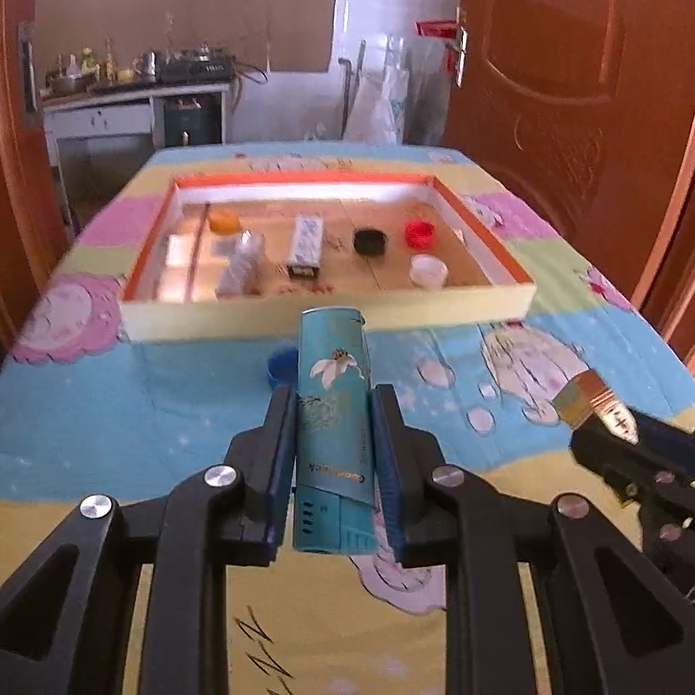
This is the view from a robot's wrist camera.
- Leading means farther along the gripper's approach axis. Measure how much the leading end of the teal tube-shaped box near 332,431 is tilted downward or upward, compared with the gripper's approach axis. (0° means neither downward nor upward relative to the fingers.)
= 32° up.
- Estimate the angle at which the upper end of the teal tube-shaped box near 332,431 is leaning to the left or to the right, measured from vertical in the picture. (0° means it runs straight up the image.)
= 1° left.
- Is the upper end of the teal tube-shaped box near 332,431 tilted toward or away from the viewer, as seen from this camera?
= Away.
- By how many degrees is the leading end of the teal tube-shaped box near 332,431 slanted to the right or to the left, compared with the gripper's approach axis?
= 1° left.
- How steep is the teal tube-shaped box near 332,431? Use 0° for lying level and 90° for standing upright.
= 12°.
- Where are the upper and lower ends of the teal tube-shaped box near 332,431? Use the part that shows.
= 330,307 and 334,554
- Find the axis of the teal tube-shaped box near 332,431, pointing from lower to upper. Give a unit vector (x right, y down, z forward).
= [-0.04, -0.83, 0.56]
